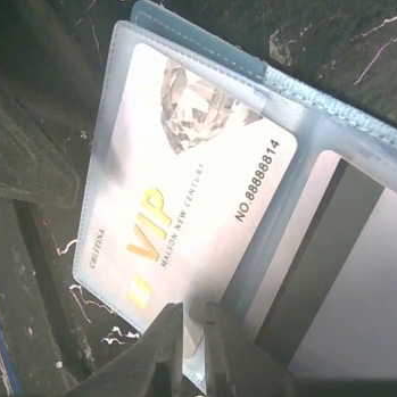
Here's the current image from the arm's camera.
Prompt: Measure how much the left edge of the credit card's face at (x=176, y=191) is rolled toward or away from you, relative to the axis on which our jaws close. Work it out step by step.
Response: Normal (right, down, forward): x=-0.61, y=0.22, z=-0.76
Line between the fingertips: x=1.00, y=0.00, z=0.01
Result: Away from me by 38°.

